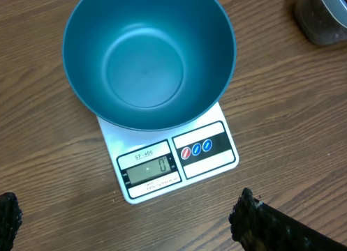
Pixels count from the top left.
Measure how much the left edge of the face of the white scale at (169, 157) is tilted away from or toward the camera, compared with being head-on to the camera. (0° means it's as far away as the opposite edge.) toward by 11 degrees
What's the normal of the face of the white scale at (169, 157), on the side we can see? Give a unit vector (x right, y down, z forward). x=0.21, y=-0.07, z=-0.98
